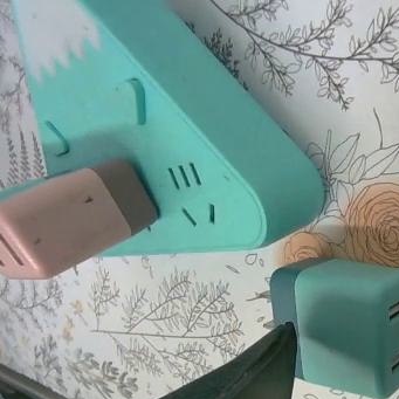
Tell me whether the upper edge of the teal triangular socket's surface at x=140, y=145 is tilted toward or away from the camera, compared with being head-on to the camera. Toward.
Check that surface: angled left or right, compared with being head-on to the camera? Left.
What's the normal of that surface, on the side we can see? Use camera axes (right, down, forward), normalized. [-0.76, 0.33, -0.56]
